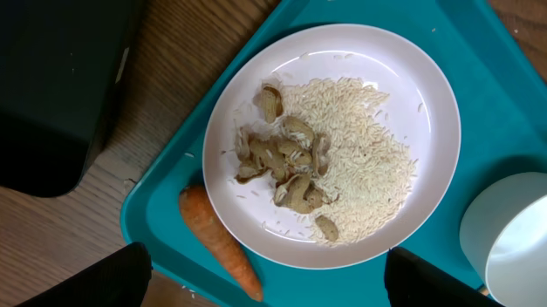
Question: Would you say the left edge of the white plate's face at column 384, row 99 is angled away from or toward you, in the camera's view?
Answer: Toward me

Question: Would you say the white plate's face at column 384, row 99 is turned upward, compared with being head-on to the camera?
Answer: No

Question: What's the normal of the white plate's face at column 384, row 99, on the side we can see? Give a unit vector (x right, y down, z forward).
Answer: (0.08, 0.33, -0.94)

